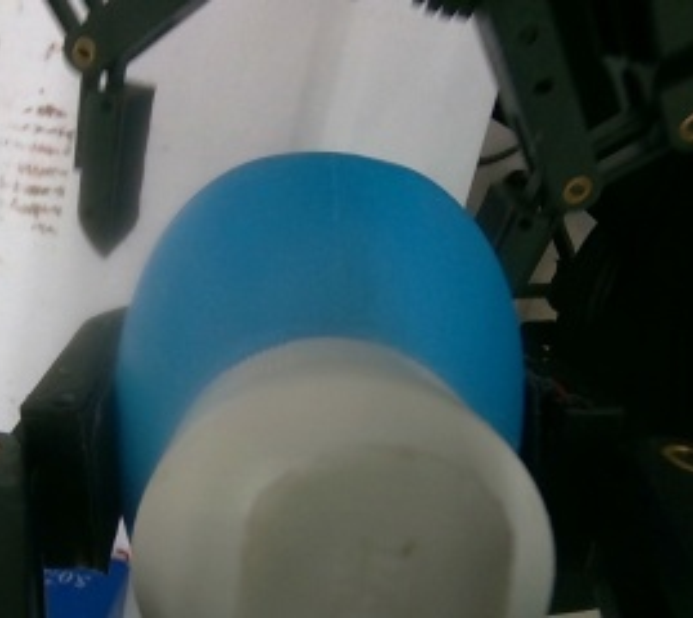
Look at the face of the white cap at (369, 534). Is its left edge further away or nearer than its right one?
Nearer.
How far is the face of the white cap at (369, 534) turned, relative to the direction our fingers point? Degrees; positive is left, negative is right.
2
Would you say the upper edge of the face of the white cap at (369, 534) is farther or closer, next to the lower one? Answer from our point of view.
Closer.
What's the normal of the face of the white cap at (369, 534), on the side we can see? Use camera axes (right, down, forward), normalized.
(0.15, 0.12, -0.98)
